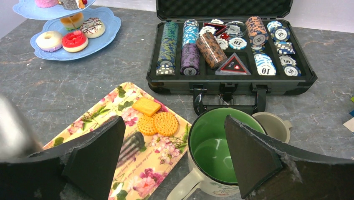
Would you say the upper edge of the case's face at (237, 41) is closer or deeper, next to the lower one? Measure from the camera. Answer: Deeper.
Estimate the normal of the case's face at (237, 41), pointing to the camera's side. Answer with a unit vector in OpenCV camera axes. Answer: x=-0.05, y=-0.53, z=-0.85
